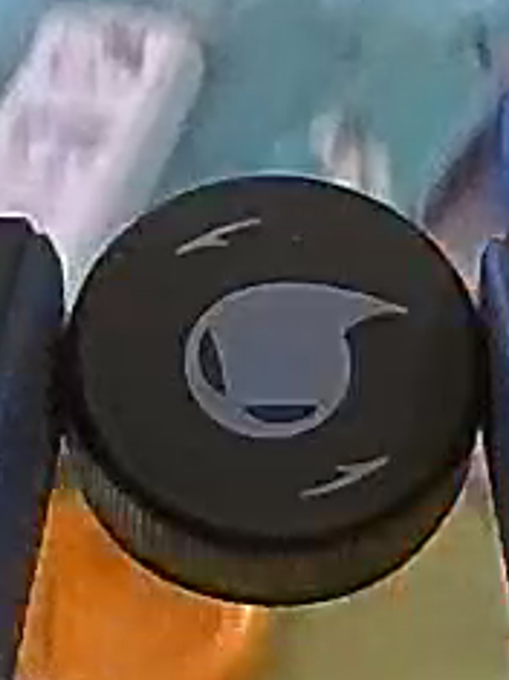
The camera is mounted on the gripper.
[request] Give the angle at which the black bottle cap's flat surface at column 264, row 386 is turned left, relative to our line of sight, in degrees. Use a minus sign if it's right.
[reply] 1
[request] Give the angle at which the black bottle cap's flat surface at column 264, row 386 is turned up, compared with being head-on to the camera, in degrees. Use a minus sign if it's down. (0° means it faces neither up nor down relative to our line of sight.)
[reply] 20
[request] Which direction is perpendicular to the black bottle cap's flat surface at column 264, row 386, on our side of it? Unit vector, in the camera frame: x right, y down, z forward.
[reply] x=-0.01, y=-0.36, z=-0.93
